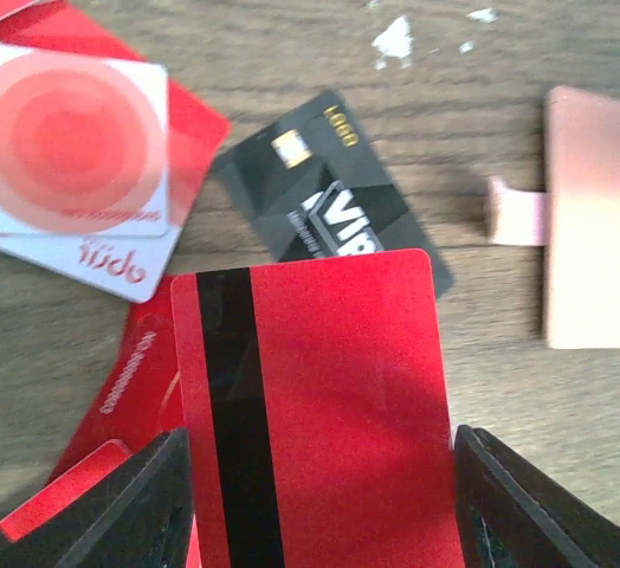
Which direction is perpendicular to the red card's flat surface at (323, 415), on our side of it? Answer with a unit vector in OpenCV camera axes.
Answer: (-0.01, -0.06, -1.00)
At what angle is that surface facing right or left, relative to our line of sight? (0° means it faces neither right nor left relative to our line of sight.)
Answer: Right by 1 deg
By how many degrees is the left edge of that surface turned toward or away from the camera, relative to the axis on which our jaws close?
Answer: Toward by 1 deg
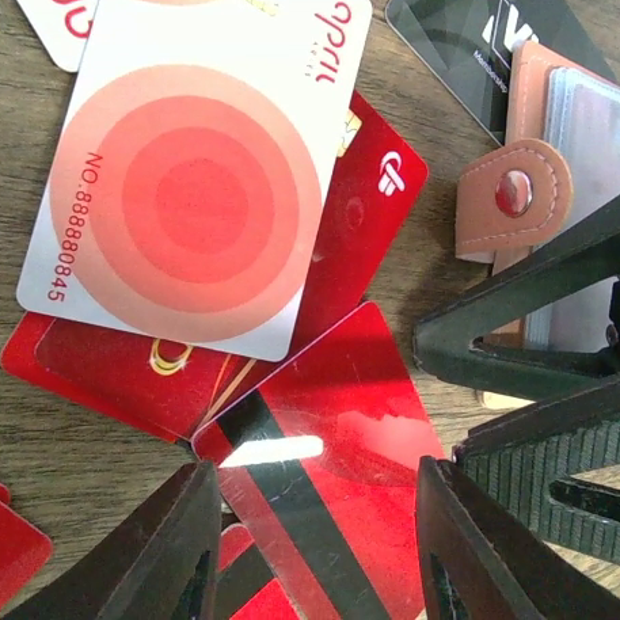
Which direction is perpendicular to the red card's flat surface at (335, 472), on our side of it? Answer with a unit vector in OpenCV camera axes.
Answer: (0.52, 0.08, -0.85)
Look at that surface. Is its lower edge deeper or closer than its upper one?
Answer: Deeper
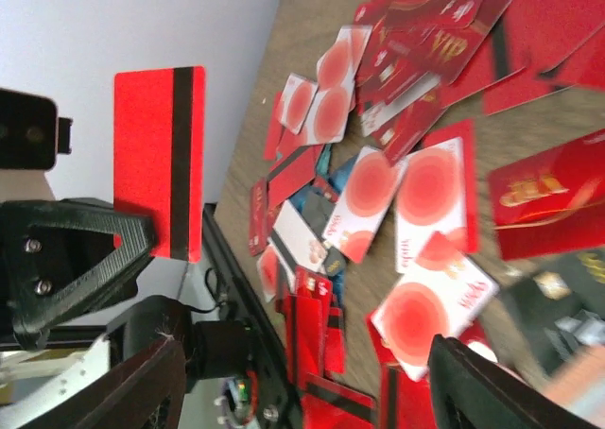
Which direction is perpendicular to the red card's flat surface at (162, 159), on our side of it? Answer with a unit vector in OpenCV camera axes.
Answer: (-0.33, 0.05, -0.94)
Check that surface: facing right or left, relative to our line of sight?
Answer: Left
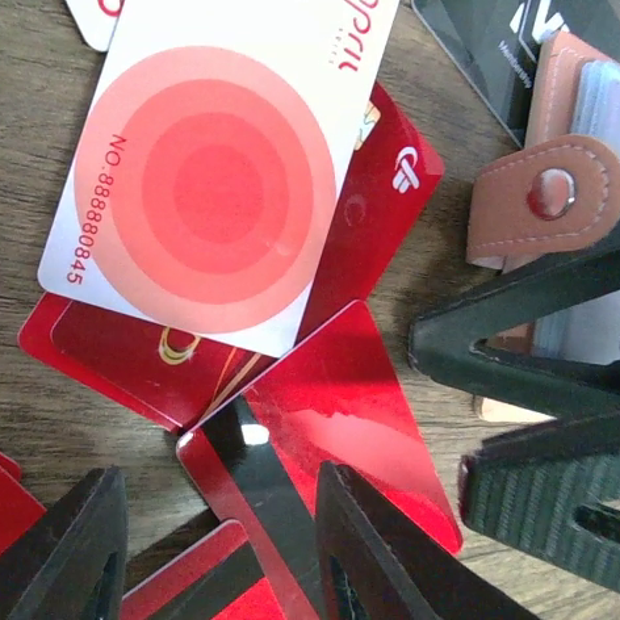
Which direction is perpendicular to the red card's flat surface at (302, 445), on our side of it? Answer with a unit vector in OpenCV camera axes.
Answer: (0.58, 0.11, -0.80)
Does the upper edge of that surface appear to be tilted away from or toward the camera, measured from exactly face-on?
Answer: Toward
